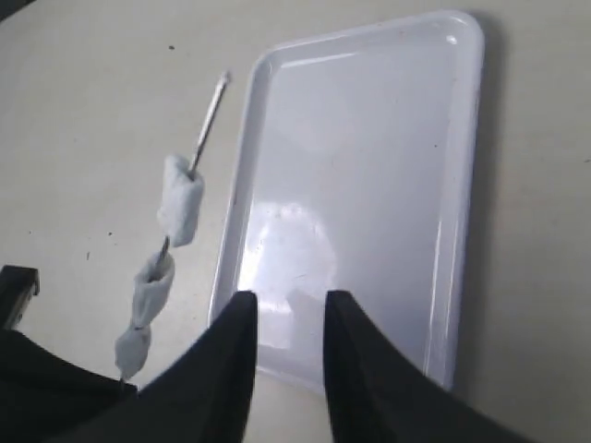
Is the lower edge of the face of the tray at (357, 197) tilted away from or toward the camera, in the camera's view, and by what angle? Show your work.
Normal (right, down, forward): x=-0.57, y=-0.17, z=-0.80
Result: 14° toward the camera

